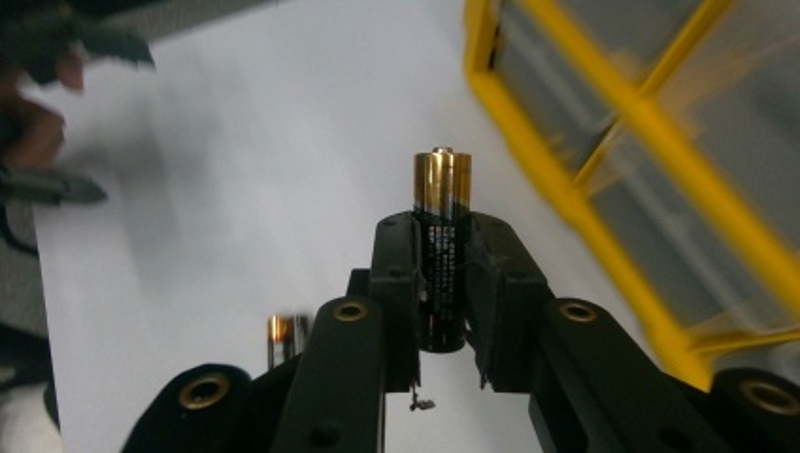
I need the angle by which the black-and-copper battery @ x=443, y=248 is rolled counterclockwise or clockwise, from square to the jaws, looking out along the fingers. 3 degrees CCW
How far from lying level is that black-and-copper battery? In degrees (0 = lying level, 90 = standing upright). 33 degrees
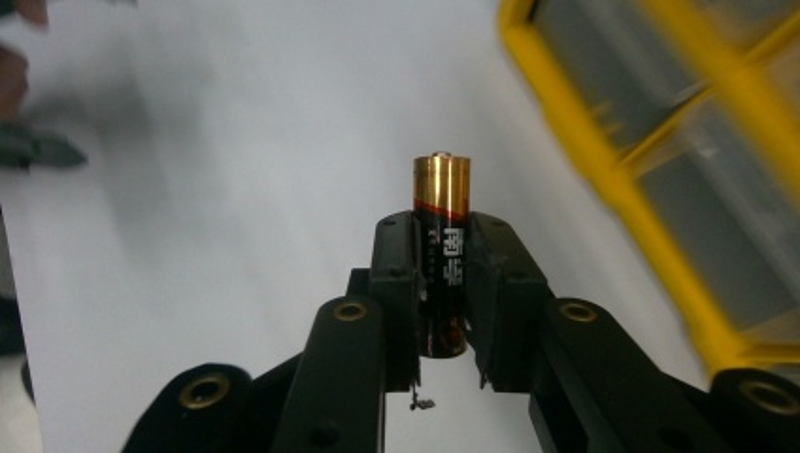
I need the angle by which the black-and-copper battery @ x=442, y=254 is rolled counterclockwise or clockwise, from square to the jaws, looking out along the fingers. 1 degree CCW
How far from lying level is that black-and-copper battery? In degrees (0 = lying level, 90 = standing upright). 18 degrees
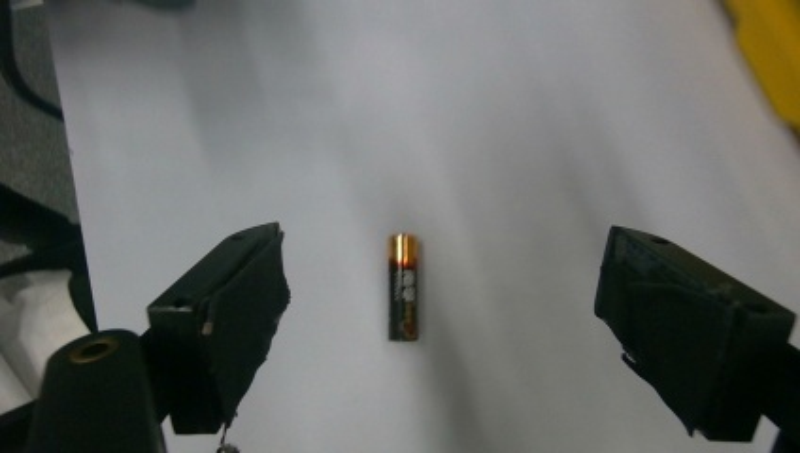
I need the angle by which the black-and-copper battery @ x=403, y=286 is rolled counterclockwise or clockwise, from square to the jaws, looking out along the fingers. 2 degrees CCW
